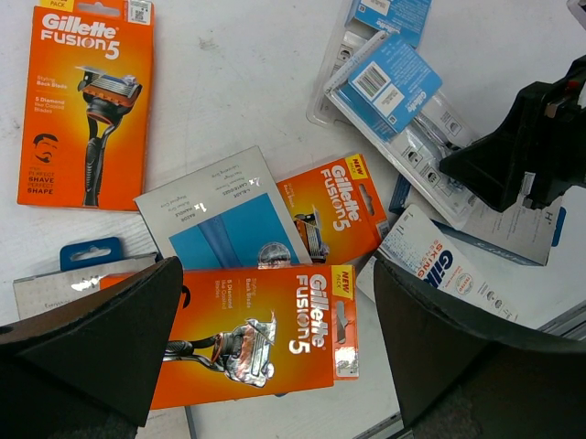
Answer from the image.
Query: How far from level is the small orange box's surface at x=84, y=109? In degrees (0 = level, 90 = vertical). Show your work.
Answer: Normal (right, down, forward): [0.23, -0.07, -0.97]
Up: [0.22, -0.07, -0.97]
Result: 1 degree.
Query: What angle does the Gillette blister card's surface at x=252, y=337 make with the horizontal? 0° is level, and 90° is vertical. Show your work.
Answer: Normal (right, down, forward): [0.24, -0.04, -0.97]
Up: [0.22, -0.07, -0.97]
Result: 2 degrees.
